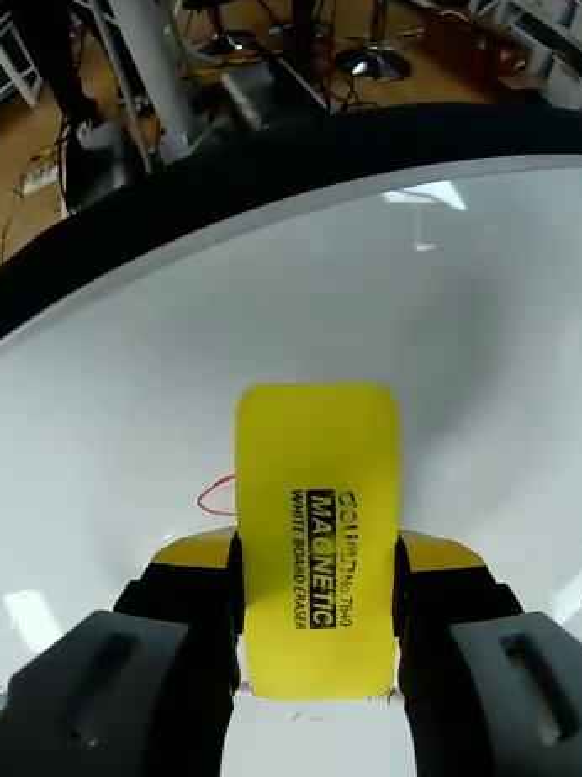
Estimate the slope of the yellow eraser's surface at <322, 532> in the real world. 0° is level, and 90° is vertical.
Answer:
4 deg
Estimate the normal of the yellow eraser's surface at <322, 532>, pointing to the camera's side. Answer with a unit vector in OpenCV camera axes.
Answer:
x=-0.07, y=-0.20, z=-0.98
